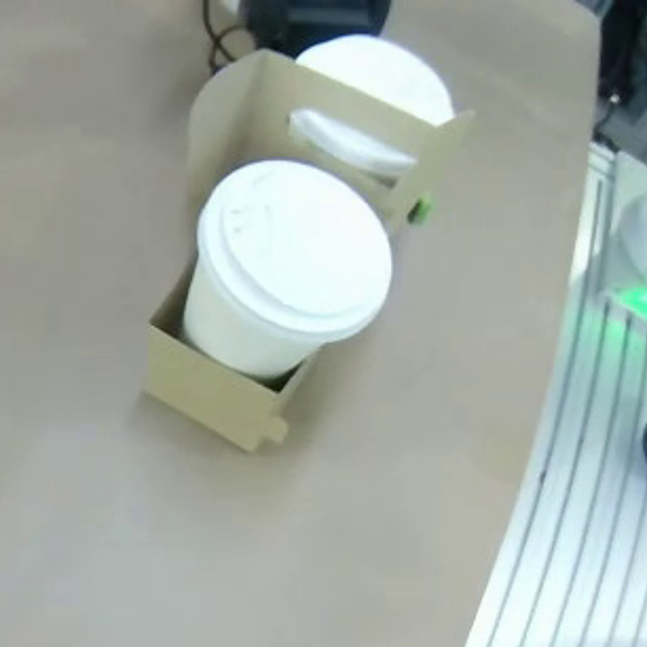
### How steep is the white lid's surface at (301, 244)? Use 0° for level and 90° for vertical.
8 degrees

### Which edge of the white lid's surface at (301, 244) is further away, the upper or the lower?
upper

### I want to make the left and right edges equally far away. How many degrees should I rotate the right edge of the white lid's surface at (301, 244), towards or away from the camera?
turn it 20 degrees towards the camera

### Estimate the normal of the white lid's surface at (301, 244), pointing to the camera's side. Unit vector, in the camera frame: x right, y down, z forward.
[0.33, -0.37, -0.87]

